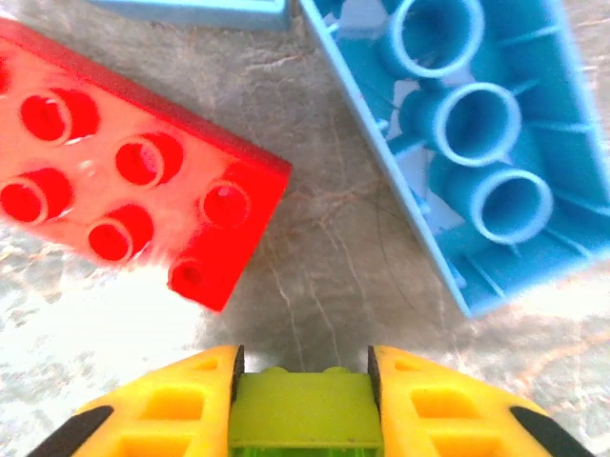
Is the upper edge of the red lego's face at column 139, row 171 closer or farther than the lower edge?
Closer.
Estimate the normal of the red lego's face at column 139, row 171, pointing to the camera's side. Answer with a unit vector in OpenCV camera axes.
[-0.01, 0.32, -0.95]
